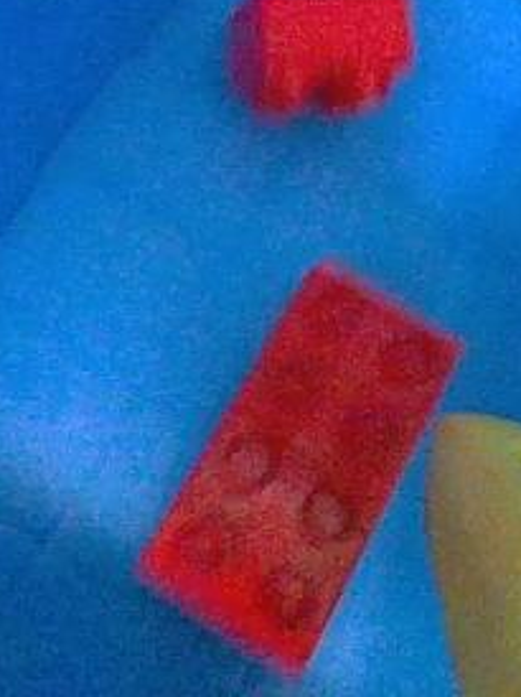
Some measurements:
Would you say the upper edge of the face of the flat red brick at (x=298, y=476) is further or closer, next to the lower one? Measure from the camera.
Further

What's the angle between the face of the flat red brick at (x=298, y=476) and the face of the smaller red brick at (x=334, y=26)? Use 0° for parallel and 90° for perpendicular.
8°

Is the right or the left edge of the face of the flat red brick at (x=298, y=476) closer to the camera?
The left edge

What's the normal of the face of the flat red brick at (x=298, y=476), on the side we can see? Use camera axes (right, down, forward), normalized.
x=0.15, y=-0.26, z=-0.95

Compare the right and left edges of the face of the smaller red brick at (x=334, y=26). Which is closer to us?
The left edge

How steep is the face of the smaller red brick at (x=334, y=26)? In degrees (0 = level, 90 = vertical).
5°

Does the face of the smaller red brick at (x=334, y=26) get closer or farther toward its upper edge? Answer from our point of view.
Farther

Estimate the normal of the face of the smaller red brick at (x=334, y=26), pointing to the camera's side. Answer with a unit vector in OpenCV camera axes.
x=0.20, y=-0.13, z=-0.97

